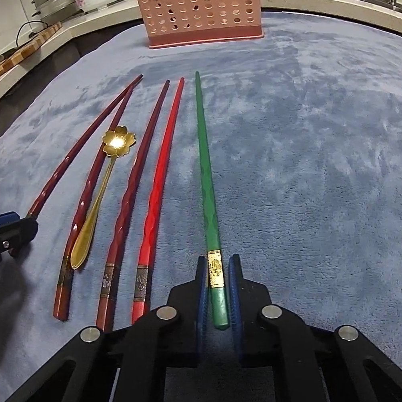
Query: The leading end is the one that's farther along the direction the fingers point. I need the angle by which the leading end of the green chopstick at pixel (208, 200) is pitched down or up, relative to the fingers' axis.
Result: Up by 39 degrees
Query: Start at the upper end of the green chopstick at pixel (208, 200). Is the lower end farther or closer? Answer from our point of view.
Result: Closer
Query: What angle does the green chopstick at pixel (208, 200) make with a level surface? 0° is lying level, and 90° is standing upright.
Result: 1 degree
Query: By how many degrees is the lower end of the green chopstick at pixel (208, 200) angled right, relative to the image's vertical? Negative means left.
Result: 6
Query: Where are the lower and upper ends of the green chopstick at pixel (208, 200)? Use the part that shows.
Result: (222, 329) and (197, 71)
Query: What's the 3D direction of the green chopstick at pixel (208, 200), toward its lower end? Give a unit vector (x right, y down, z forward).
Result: [0.06, 0.80, -0.60]
